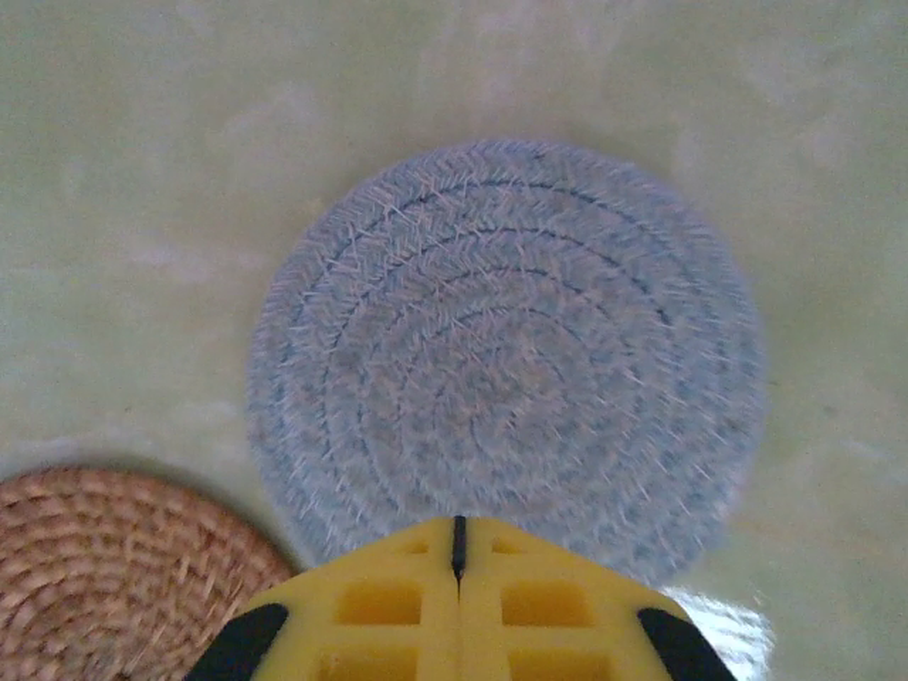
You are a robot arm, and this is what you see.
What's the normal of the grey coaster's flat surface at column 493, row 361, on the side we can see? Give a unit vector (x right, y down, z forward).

(-0.08, 0.26, -0.96)

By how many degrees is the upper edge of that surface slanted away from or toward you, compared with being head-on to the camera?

17 degrees toward

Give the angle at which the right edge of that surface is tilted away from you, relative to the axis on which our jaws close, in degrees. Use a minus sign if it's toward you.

-3

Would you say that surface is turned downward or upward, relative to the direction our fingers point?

up

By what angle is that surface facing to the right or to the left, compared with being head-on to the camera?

1 degree left

